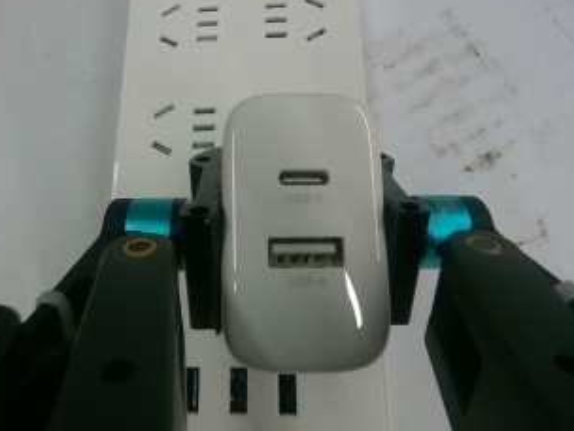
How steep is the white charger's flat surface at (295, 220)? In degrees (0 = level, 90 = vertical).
3 degrees
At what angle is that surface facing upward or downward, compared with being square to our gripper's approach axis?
32 degrees up
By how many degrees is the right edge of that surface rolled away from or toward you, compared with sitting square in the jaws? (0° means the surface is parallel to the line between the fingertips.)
2 degrees toward
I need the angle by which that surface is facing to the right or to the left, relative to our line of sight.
4 degrees right
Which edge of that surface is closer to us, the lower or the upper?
lower
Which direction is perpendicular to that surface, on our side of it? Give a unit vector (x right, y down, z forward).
(0.05, -0.22, -0.98)
